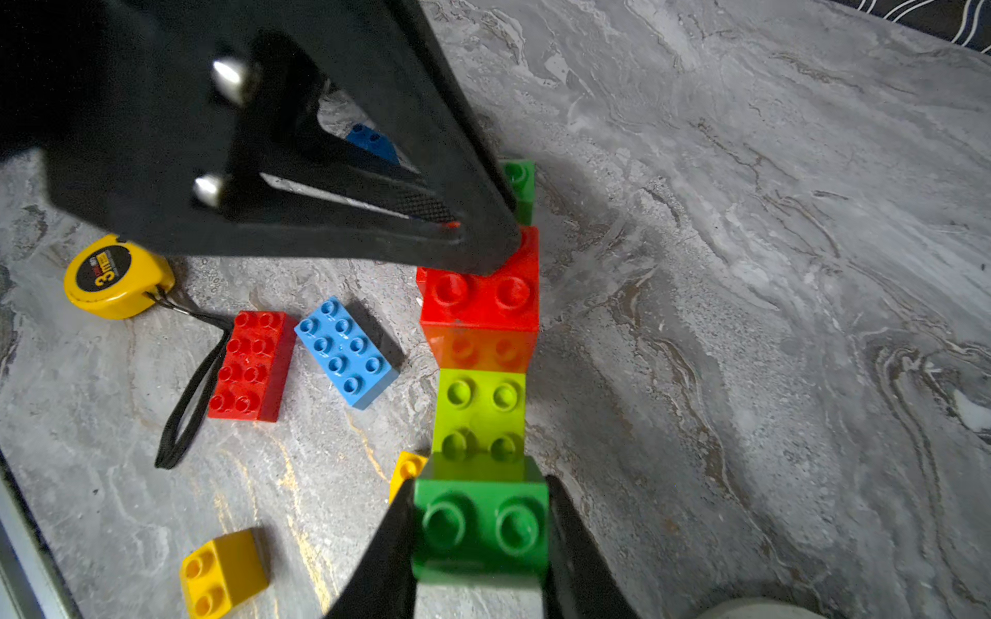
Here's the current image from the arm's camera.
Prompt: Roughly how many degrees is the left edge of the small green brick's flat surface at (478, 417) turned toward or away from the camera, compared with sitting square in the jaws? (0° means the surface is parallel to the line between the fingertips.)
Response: Away by 2 degrees.

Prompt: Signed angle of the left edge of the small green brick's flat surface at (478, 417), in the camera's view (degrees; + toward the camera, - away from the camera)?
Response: -3

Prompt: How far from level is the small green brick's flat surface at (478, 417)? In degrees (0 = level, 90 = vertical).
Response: 5 degrees.

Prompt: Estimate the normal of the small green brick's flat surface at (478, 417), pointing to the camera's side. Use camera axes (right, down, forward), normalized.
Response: (0.00, -0.28, -0.96)

